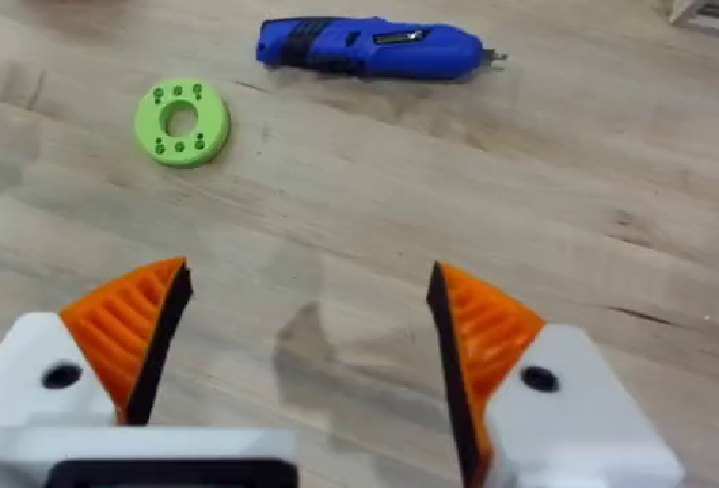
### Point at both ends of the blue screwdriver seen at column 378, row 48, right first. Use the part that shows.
column 506, row 56 and column 257, row 41

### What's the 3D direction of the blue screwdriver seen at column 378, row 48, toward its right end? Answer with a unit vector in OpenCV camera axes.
x=0.99, y=0.13, z=-0.03

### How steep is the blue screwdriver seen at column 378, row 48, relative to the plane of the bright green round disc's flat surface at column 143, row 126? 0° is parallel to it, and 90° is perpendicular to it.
3°

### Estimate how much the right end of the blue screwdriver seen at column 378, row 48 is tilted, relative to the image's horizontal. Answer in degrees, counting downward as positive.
3

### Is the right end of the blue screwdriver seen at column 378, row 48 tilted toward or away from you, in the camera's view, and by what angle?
toward by 3°

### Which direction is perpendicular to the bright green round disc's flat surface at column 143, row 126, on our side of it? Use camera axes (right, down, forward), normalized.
x=0.04, y=-0.16, z=-0.99

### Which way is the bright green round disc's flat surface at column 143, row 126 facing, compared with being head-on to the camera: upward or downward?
up

